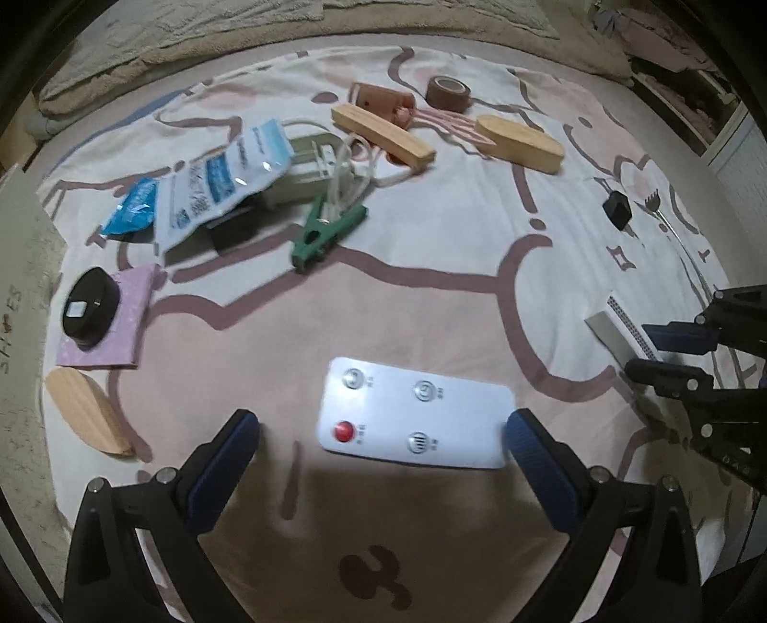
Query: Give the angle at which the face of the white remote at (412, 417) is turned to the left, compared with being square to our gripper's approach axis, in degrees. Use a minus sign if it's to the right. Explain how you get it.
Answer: Normal (right, down, forward): [0.15, -0.39, -0.91]
Fingers: [-0.02, -0.21, 0.98]
Result: -9
